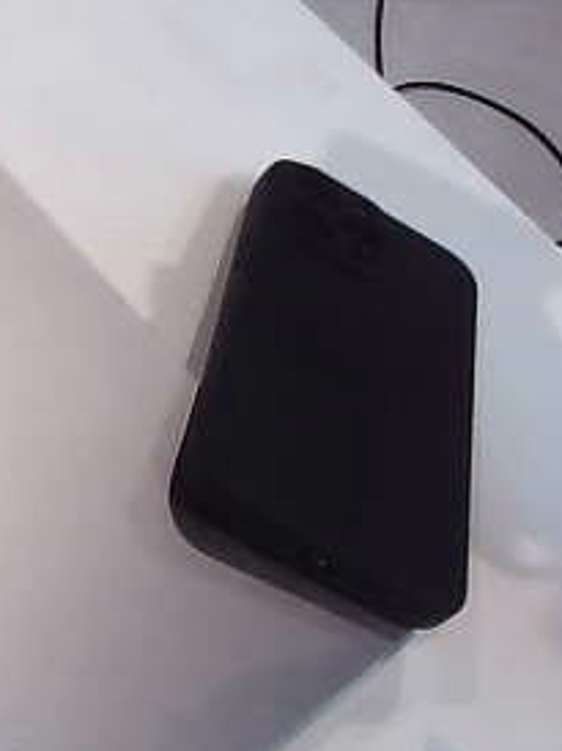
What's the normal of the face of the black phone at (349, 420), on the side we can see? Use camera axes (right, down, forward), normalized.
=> [0.60, -0.60, -0.53]
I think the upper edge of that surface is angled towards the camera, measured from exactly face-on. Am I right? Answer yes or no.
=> no
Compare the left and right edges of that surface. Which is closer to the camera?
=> left
